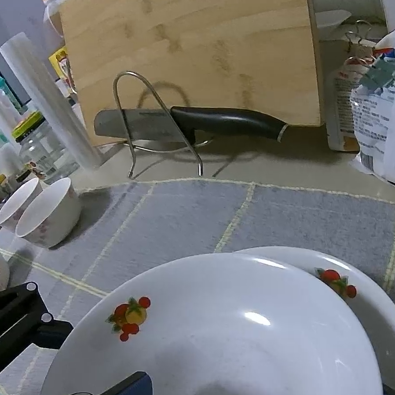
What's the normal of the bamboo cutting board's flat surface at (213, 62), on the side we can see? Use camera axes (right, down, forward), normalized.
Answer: x=-0.59, y=0.40, z=-0.70
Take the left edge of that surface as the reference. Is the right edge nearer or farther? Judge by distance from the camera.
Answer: Nearer.
